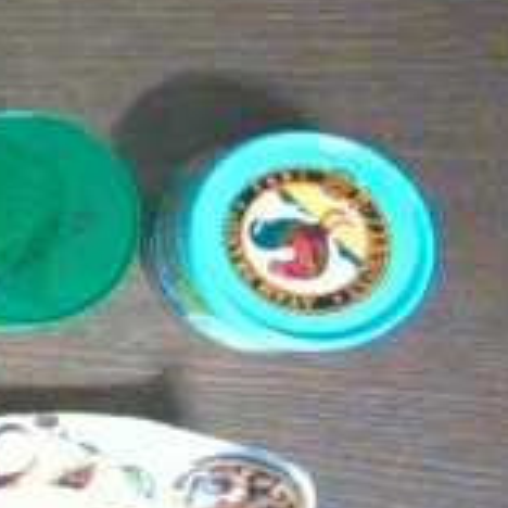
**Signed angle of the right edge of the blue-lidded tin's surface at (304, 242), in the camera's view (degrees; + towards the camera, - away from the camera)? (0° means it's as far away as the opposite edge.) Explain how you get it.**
Normal (right, down, forward): [0.45, -0.08, -0.89]
Result: -29

